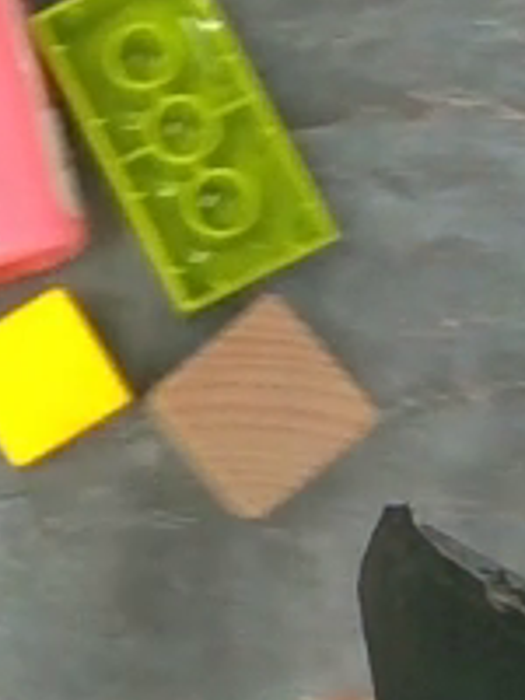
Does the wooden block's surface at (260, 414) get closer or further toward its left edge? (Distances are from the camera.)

Closer

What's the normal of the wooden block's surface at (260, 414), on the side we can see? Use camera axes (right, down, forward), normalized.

[0.15, -0.08, -0.99]

